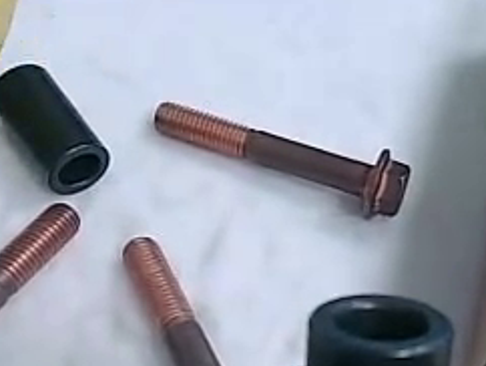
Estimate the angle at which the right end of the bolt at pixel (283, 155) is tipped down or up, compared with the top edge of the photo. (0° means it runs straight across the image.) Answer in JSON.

{"direction": "down", "degrees": 18}

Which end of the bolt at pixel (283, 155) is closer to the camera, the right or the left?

right

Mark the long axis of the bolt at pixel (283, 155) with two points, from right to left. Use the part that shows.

(404, 194) and (156, 114)

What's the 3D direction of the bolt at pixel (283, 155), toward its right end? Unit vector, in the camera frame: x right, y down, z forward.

x=0.93, y=0.30, z=-0.23

